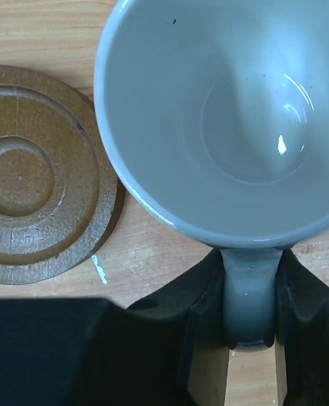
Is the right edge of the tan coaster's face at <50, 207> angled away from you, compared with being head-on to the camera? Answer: No
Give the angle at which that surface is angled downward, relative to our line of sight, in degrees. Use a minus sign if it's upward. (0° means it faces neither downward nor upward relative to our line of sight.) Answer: 4
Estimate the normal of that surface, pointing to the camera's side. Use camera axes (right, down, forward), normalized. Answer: (-0.31, 0.04, -0.95)
